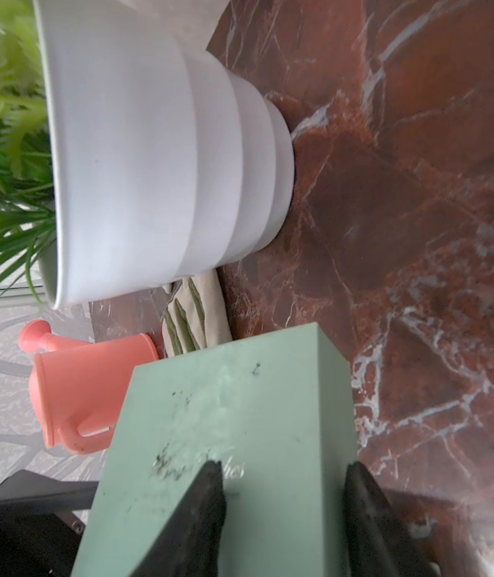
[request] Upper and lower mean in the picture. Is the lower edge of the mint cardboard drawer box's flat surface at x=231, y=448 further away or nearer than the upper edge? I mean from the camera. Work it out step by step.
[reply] Normal (right, down, forward): [-0.55, -0.54, -0.63]
Result: nearer
